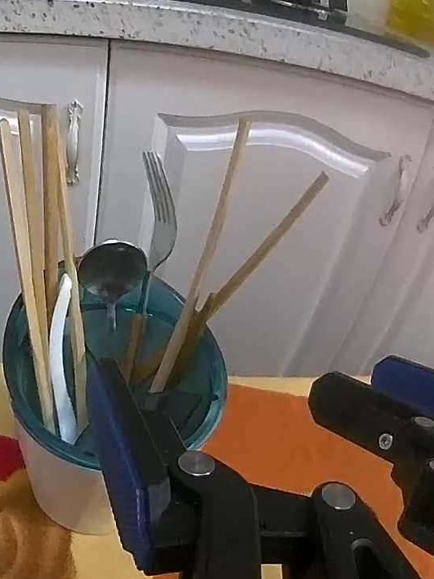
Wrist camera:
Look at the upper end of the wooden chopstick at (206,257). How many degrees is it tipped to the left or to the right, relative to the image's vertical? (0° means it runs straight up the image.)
18° to the right

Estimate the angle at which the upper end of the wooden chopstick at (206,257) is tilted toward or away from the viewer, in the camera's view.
18° toward the viewer

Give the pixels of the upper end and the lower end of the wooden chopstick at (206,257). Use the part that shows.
(246,118) and (155,393)

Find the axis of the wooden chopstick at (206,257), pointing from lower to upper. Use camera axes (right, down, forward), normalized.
x=0.33, y=-0.88, z=-0.34

